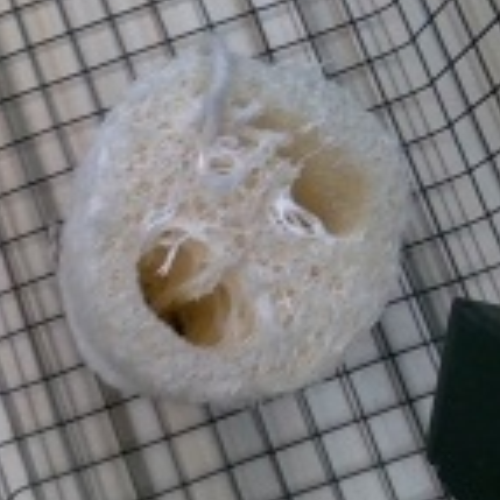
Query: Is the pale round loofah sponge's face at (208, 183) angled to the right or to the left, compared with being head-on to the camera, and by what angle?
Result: 15 degrees right
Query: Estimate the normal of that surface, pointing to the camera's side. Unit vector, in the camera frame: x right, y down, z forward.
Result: x=0.31, y=0.06, z=-0.95
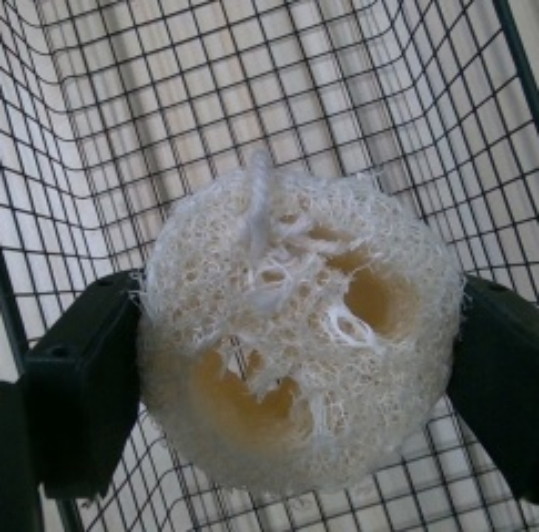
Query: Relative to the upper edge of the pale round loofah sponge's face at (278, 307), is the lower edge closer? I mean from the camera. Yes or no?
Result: no
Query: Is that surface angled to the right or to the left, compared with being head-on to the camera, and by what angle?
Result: 5 degrees right
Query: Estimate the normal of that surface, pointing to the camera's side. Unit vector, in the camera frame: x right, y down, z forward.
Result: x=0.07, y=0.19, z=-0.98
